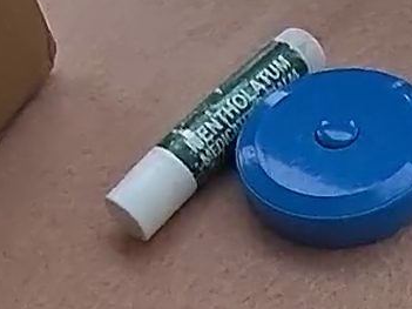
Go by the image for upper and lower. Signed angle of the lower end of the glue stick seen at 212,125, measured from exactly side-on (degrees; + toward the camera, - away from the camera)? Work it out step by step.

Ends: lower 123,226; upper 307,30
Axis, upper to lower (right, down, forward): [-0.62, 0.69, -0.36]
Result: 24

